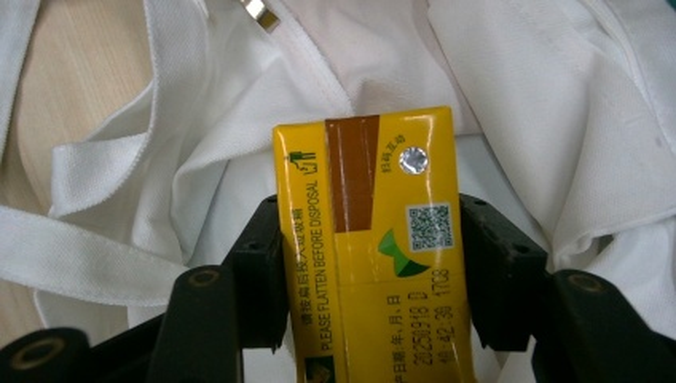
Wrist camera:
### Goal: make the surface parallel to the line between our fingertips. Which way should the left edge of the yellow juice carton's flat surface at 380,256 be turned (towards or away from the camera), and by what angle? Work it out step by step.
Normal (right, down, forward): (0.00, 0.08, -1.00)
Line between the fingertips: (1.00, 0.01, 0.01)
Result: 0 degrees

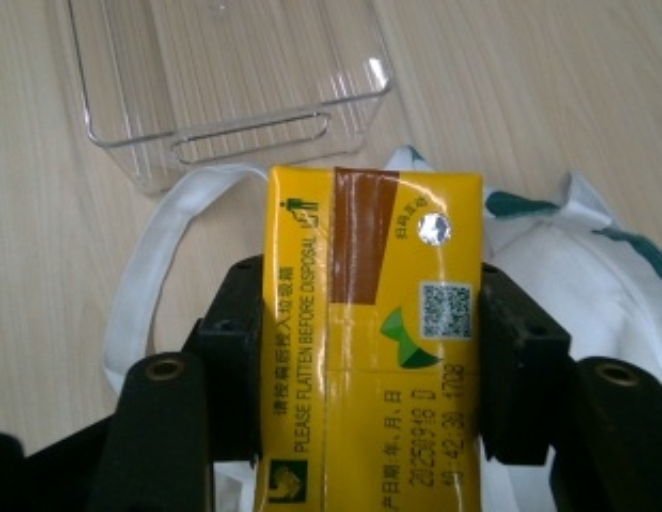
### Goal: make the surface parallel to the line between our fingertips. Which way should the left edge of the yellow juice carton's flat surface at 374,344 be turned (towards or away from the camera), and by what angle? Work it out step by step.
Normal (right, down, forward): (0.10, -0.11, -0.99)
Line between the fingertips: (1.00, 0.01, 0.04)
Result: turn it away from the camera by 3 degrees

